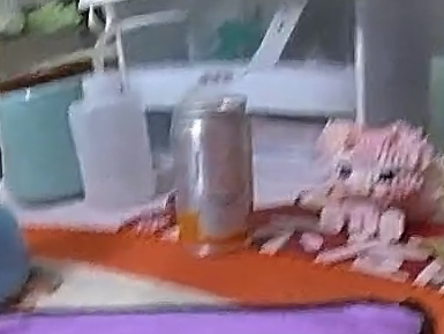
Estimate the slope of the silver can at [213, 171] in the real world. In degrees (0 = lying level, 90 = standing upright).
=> 81 degrees
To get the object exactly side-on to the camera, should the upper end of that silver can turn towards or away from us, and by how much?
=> Turn it 9 degrees away from us
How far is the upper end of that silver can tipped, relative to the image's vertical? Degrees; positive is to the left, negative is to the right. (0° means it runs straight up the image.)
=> 2
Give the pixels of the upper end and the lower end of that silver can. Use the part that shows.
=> [210, 90] and [215, 252]
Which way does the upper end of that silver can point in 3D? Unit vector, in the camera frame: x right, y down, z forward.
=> [-0.03, -0.99, -0.14]
